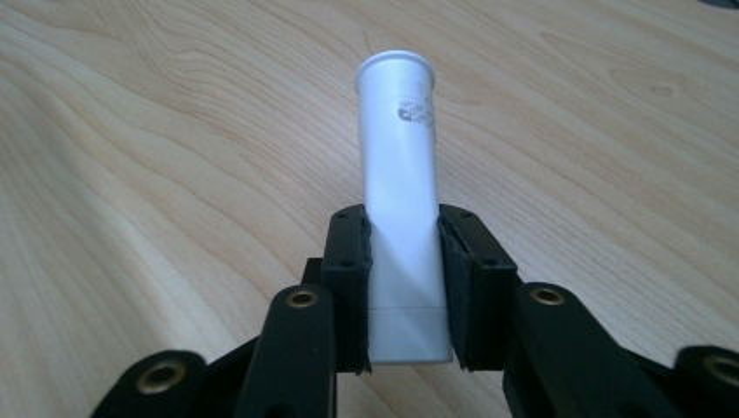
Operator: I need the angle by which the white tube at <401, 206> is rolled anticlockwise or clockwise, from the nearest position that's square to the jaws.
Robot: anticlockwise by 2°
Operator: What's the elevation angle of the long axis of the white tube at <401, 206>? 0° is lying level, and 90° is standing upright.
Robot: 10°
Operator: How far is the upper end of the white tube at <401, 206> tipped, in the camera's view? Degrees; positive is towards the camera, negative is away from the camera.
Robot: -21
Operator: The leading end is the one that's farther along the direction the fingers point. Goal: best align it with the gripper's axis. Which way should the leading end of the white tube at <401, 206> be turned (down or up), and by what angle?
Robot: turn it down by 54°
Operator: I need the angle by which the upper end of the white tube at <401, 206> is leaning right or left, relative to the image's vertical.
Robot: left by 3°
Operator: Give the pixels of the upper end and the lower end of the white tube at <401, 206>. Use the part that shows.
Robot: <393, 50> and <409, 362>
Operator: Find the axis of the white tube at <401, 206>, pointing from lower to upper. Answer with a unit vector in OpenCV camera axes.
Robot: (-0.02, -0.95, 0.31)
